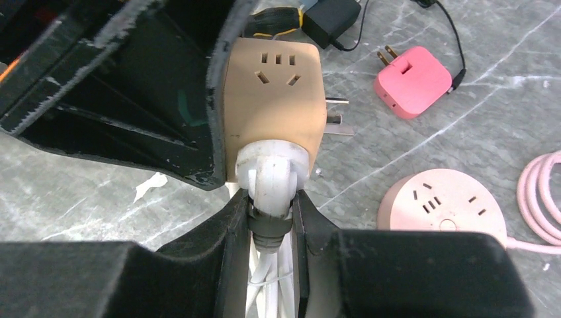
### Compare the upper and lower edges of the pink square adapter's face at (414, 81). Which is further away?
upper

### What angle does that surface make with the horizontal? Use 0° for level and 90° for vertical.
2 degrees

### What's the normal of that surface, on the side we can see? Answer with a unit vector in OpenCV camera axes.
[0.01, -0.21, -0.98]

